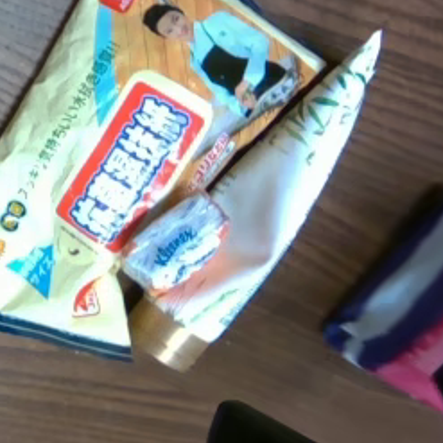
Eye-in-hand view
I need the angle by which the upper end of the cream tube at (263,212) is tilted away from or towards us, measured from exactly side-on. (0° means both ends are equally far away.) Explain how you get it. Ends: upper (377,32); lower (166,365)
Axis, lower to upper (right, down, forward): (0.48, -0.87, 0.12)
Result: Away by 10 degrees.
